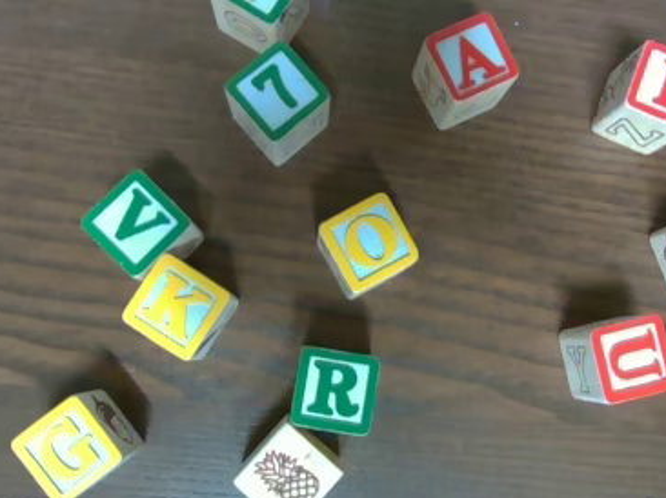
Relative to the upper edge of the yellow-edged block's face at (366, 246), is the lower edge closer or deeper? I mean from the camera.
Closer

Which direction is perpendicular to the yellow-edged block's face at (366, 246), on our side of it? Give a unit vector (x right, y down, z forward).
(0.05, -0.16, -0.99)

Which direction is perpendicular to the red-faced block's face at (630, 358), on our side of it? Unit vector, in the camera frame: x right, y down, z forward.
(0.02, -0.17, -0.99)

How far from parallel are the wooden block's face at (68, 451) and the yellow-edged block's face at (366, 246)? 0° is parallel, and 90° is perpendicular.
0°

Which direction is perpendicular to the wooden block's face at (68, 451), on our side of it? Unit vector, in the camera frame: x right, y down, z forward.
(0.05, -0.17, -0.98)

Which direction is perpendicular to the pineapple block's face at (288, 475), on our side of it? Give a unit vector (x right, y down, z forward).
(0.04, -0.16, -0.99)

